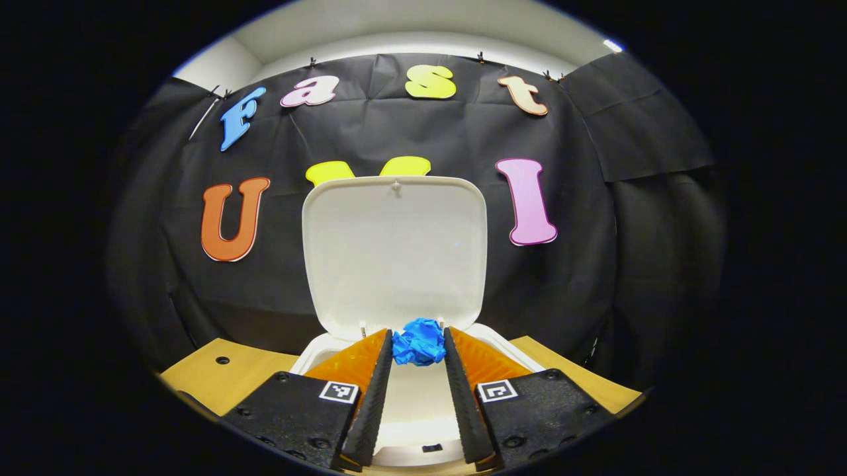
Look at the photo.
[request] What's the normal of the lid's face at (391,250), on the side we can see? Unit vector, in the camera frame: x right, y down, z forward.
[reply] (0.17, 0.03, -0.98)
